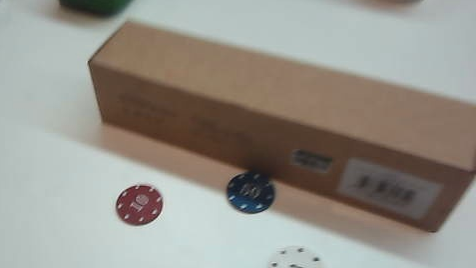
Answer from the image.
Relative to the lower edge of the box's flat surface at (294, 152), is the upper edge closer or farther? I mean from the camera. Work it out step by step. Normal (right, down, forward): [-0.36, 0.63, -0.68]
Result: Closer.
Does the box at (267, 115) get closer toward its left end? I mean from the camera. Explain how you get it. Ends: left (89, 61); right (473, 178)
Axis, right to left (right, down, forward): [-0.93, -0.31, 0.22]
Result: No.
